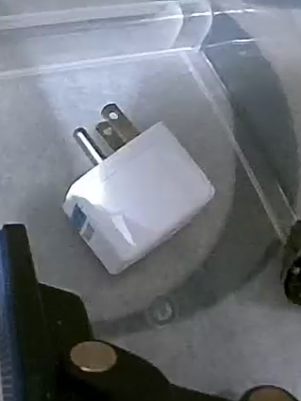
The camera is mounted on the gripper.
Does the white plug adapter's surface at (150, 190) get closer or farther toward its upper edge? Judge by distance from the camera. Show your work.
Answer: Normal (right, down, forward): x=0.32, y=-0.18, z=-0.93
Result: farther
